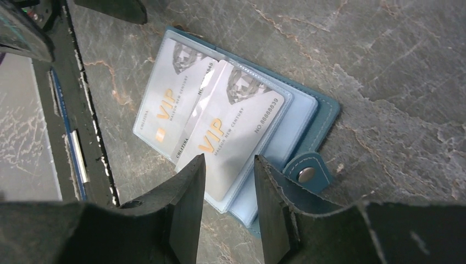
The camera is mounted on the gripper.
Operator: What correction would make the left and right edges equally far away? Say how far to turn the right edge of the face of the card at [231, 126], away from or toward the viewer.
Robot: Turn it 29° away from the viewer
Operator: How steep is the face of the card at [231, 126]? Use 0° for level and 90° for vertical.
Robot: 3°
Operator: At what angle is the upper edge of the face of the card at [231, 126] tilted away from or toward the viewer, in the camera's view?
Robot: 1° away
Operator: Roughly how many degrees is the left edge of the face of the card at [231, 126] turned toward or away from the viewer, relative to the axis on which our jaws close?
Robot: 29° away
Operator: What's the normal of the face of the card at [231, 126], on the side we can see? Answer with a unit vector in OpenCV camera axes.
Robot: x=-0.48, y=0.01, z=-0.88
